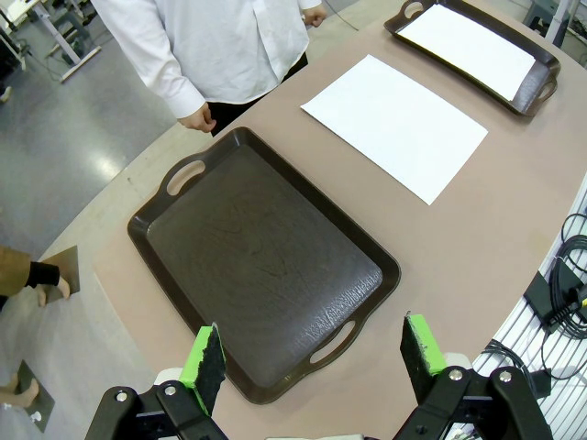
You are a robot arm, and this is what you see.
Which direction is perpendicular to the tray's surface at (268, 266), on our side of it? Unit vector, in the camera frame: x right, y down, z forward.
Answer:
[-0.14, -0.36, -0.92]
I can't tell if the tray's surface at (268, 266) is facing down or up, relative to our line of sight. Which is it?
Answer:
Up.
